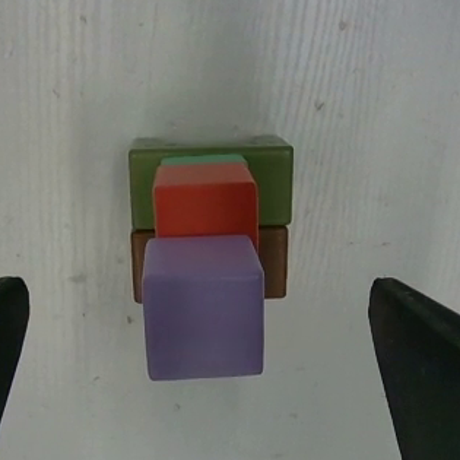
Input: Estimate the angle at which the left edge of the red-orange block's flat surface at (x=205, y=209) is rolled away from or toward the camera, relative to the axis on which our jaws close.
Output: toward the camera by 2°
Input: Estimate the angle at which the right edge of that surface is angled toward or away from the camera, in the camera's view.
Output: away from the camera by 1°
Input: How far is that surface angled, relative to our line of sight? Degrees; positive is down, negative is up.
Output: 14
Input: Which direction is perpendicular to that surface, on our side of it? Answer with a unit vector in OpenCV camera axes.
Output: (0.06, 0.27, -0.96)
